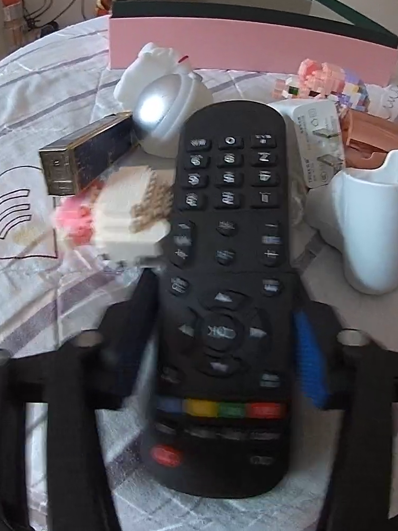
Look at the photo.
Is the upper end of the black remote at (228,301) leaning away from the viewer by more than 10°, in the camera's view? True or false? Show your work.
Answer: Ends: upper (232,100); lower (220,497)
Axis, lower to upper (right, down, forward): (0.07, -0.93, 0.36)
Result: true
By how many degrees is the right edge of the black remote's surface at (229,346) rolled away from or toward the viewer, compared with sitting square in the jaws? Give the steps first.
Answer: Normal (right, down, forward): (-0.10, -0.38, -0.92)
Line between the fingertips: (1.00, 0.01, -0.04)
Result: 4° toward
